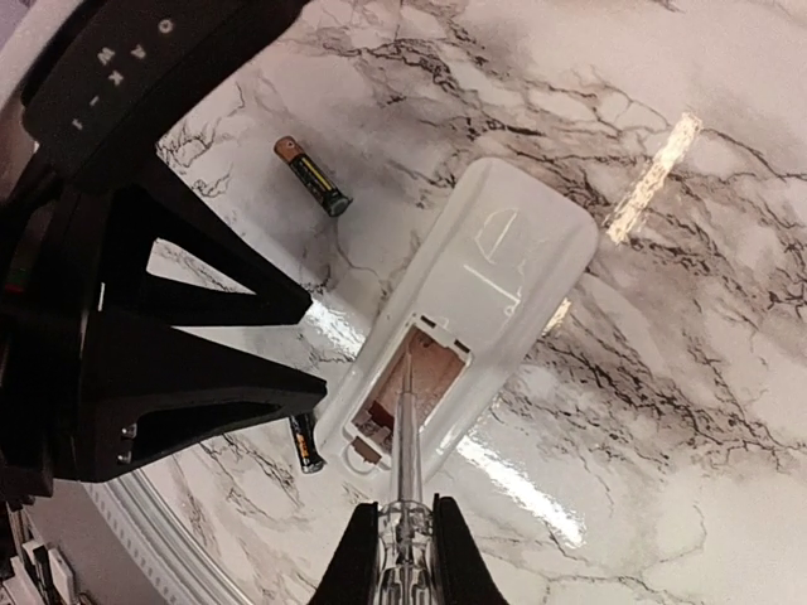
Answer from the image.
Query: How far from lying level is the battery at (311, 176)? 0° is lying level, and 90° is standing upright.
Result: 0°
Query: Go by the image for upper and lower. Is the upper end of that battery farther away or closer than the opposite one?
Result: farther away
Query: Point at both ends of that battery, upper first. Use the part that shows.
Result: (279, 139) and (343, 212)
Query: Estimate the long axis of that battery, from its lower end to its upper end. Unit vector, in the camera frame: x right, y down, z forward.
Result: (-0.63, -0.75, 0.20)
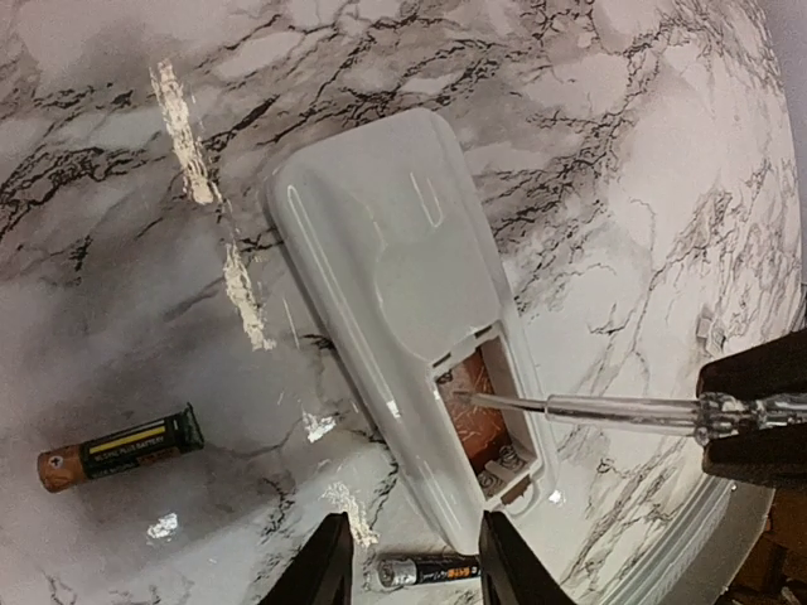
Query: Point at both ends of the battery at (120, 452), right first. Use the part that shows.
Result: (200, 429) and (38, 473)
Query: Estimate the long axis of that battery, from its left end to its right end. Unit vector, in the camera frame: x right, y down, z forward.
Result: (0.88, -0.24, 0.42)
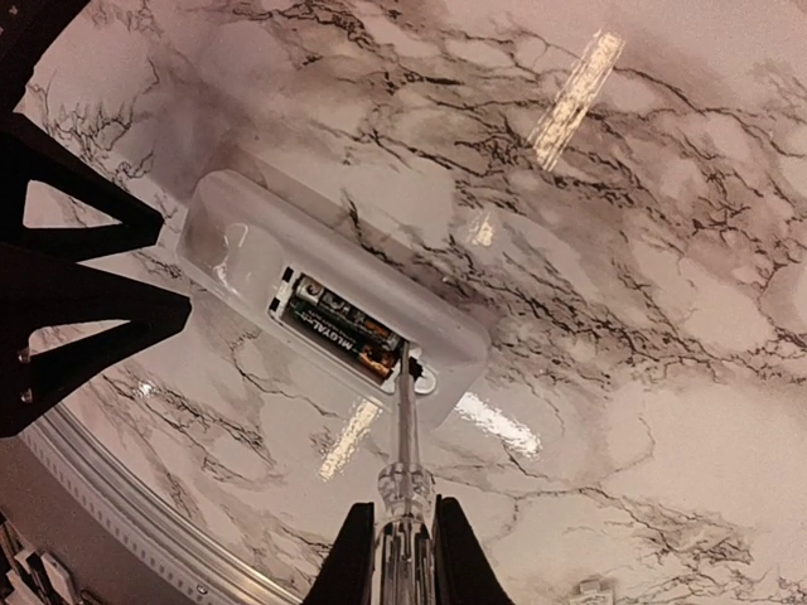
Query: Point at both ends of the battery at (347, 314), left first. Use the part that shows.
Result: (297, 283) and (398, 345)
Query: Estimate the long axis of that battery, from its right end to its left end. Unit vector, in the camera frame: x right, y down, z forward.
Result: (-0.86, -0.52, 0.03)
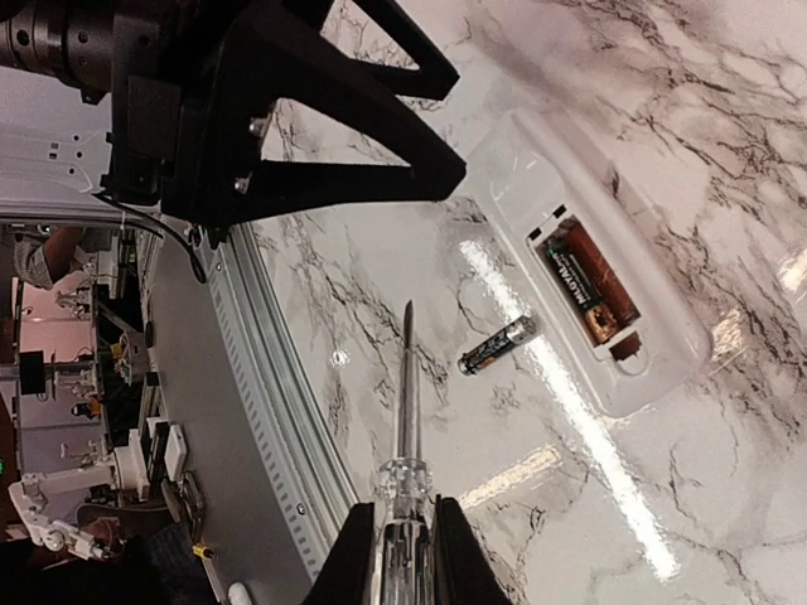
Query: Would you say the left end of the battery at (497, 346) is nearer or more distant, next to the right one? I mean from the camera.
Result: more distant
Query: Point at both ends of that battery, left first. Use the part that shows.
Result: (460, 371) and (534, 321)
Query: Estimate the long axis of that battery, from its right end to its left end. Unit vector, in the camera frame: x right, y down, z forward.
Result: (-0.62, 0.55, 0.56)
